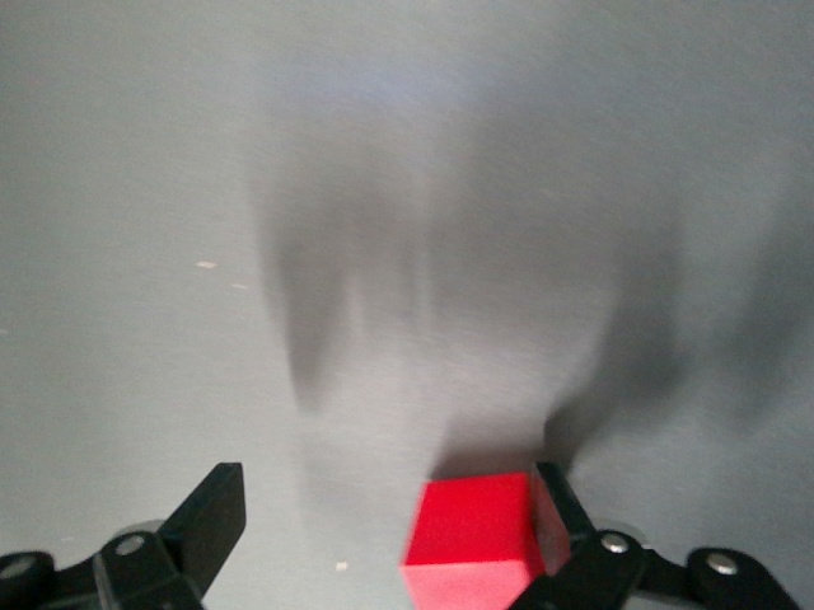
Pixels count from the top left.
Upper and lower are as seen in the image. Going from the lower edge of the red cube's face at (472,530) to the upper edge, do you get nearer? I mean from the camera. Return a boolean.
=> False
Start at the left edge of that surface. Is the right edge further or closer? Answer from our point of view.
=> Closer.
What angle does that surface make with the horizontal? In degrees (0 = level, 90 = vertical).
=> 89 deg.
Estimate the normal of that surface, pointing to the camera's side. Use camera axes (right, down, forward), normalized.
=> (-0.27, -0.93, -0.26)
